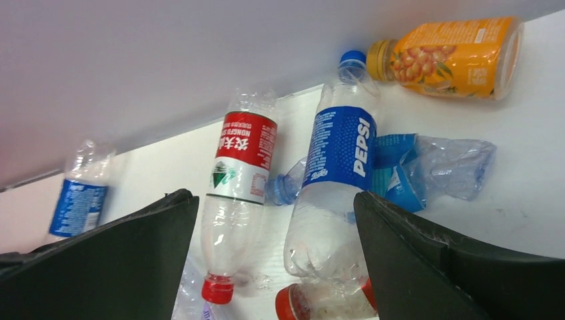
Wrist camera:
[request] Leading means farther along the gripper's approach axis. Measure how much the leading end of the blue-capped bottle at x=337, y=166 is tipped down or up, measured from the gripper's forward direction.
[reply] 7 degrees up.
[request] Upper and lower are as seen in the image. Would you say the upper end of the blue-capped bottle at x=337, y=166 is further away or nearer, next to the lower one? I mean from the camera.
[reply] Further away.
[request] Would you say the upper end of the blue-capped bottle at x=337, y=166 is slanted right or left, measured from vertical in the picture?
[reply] Right.
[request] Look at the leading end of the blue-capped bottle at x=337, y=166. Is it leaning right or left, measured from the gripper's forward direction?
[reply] Right.
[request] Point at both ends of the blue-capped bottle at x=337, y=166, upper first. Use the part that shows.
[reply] x=357, y=51 and x=316, y=280
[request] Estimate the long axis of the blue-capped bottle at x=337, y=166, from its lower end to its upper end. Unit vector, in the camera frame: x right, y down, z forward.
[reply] [0.25, -0.81, 0.53]
